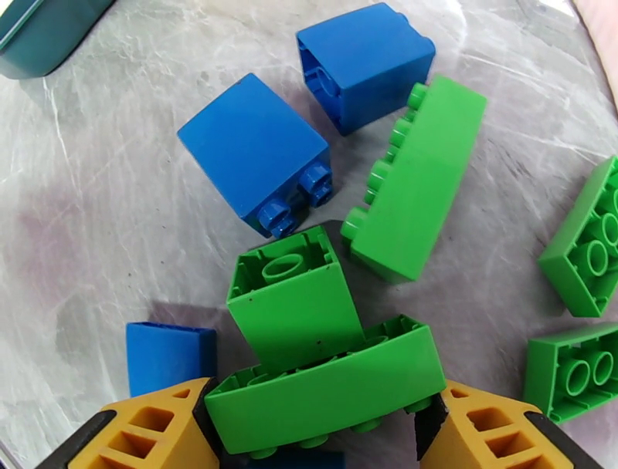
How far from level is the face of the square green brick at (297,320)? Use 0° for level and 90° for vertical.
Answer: 20 degrees.
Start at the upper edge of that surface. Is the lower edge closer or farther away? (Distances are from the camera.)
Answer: Farther away.
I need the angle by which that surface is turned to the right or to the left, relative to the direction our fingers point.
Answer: 2 degrees right.
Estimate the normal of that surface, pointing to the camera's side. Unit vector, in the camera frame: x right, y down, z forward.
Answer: (0.01, 0.15, -0.99)
